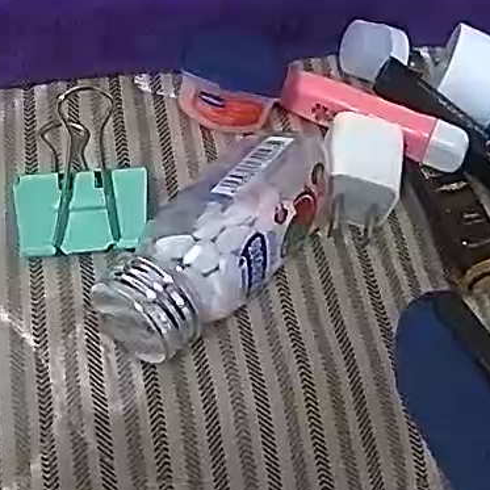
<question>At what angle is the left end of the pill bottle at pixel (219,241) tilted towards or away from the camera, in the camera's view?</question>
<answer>towards by 23°</answer>
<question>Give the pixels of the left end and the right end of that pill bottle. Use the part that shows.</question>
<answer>(112,340) and (322,139)</answer>
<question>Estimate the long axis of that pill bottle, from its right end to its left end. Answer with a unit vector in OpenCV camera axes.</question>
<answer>x=-0.65, y=0.64, z=-0.40</answer>
